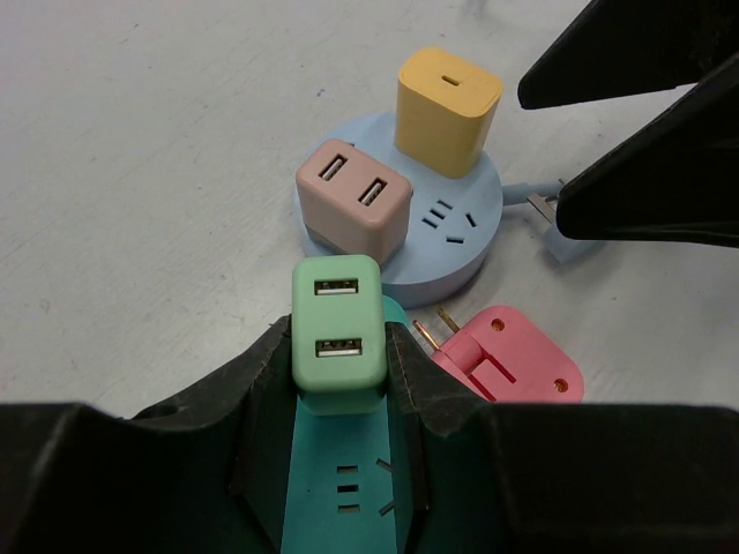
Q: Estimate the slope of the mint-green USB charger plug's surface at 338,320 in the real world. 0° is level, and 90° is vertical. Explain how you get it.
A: Normal (right, down, forward): (0.02, -0.45, -0.89)
Up: (0.00, -0.42, -0.91)
Result: 2°
